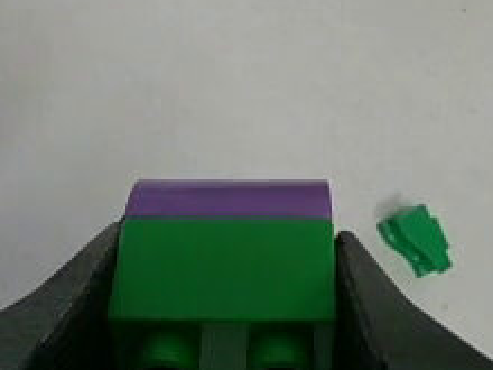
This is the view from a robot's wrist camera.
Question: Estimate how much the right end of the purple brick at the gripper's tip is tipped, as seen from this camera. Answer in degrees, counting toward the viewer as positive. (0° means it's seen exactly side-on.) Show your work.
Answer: Ends: right (330, 200); left (126, 199)
Axis, left to right (right, down, forward): x=1.00, y=0.00, z=-0.07
Result: 5

